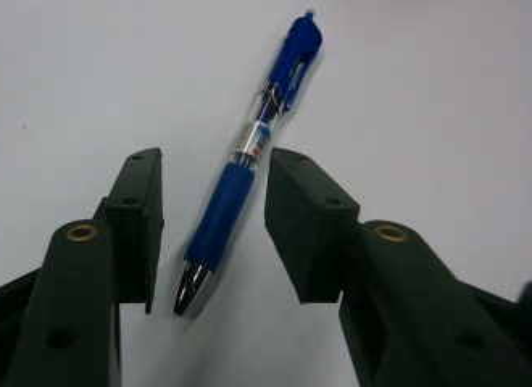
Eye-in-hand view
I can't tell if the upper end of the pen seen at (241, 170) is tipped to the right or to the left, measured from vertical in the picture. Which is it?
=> Right.
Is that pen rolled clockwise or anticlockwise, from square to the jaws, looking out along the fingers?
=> Clockwise.
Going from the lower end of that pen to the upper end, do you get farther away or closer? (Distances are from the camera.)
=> Farther away.
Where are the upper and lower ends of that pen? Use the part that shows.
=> (315, 12) and (175, 312)
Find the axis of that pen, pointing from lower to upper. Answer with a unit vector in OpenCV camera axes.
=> (0.34, -0.82, 0.46)
